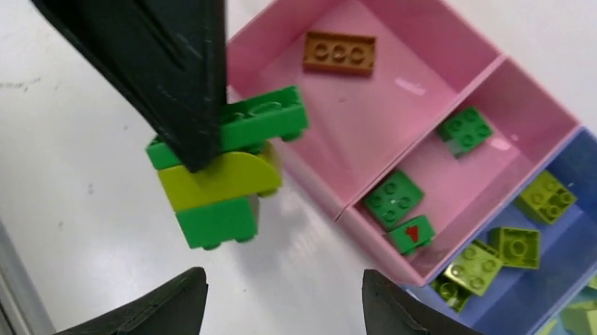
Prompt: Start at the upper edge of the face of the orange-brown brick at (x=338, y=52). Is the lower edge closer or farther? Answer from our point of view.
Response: closer

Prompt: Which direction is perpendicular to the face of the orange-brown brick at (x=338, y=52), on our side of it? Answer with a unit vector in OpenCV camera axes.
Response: (-0.01, -0.20, -0.98)

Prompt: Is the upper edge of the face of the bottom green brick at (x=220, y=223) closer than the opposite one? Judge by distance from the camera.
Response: yes

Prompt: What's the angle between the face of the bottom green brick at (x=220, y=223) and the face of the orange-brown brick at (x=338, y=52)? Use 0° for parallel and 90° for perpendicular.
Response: 33°

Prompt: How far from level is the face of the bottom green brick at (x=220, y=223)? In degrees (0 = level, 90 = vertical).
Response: 36°

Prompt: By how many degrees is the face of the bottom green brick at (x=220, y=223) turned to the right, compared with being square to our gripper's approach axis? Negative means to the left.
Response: 2

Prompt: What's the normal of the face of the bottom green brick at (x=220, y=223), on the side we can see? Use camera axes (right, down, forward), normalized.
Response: (0.03, 0.35, -0.93)

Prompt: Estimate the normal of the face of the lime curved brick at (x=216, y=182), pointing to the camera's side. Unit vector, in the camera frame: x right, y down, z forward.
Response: (0.02, 0.37, -0.93)

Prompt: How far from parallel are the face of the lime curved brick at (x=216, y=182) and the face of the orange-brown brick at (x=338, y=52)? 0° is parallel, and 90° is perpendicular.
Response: 33°

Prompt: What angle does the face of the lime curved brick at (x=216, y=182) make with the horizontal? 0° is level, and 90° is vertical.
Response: 37°

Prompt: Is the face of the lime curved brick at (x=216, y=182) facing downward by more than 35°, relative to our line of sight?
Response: no

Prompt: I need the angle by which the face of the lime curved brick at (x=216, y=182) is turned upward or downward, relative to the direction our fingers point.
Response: 19° up

